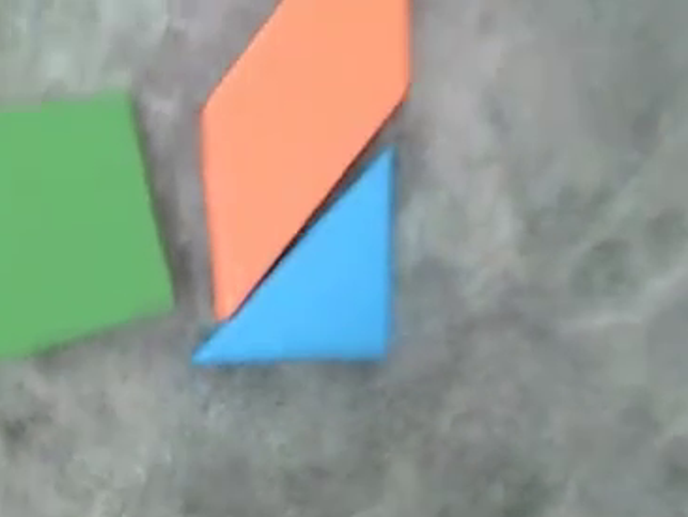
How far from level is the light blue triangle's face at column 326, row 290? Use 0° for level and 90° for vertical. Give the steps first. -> Normal (right, down, forward): x=0.30, y=-0.07, z=-0.95
Up: x=0.28, y=-0.05, z=-0.96
Result: 2 degrees
